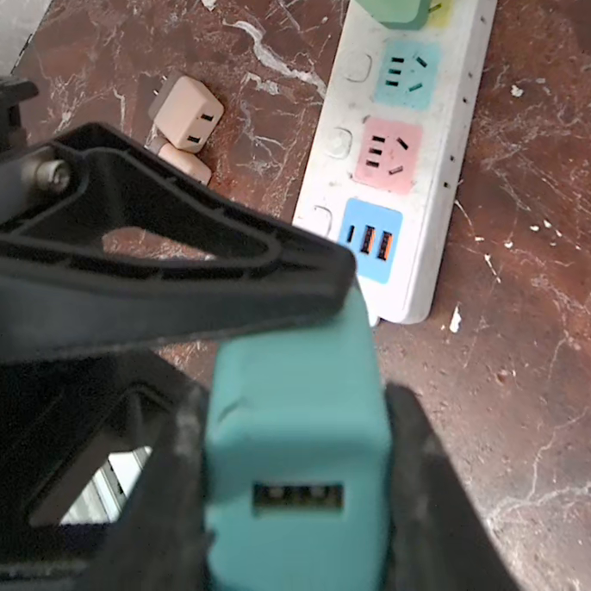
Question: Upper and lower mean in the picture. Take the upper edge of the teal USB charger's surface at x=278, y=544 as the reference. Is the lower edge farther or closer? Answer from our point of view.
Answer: farther

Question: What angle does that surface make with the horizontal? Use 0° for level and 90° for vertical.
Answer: 41°

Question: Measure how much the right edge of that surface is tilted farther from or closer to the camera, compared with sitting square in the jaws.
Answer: 0°

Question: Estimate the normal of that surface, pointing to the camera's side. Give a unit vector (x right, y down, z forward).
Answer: (0.01, 0.33, -0.95)

